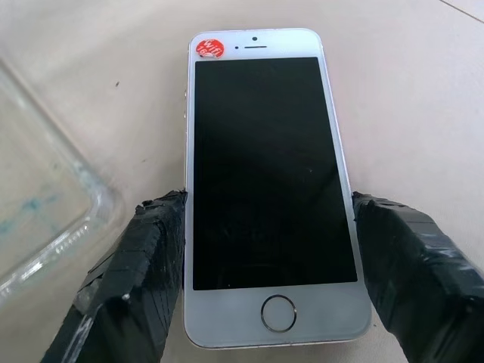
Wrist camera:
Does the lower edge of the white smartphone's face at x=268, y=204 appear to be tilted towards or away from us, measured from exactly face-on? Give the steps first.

Normal (right, down, forward): x=0.00, y=-0.38, z=-0.93
Result: towards us

